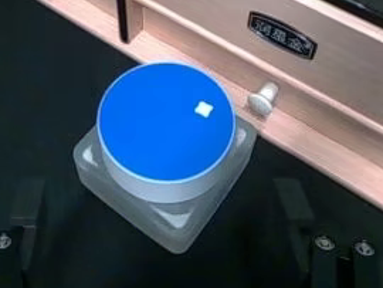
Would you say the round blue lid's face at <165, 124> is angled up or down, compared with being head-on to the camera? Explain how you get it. Normal (right, down, forward): x=0.02, y=-0.46, z=-0.89
Result: up
